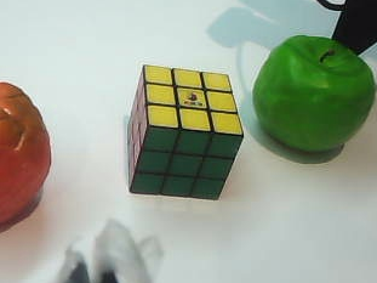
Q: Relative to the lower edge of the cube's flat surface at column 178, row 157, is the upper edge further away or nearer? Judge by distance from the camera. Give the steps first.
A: Normal (right, down, forward): [0.13, 0.70, -0.70]
Result: Nearer.
